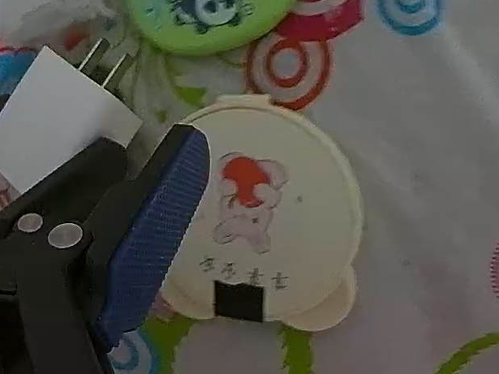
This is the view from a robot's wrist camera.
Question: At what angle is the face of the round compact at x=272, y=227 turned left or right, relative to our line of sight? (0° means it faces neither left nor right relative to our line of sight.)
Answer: 14 degrees left

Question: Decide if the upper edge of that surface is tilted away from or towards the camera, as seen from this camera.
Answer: Towards

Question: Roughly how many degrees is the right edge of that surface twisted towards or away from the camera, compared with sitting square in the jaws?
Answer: 3 degrees towards

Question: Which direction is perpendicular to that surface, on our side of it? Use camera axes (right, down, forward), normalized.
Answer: [-0.28, 0.10, -0.95]

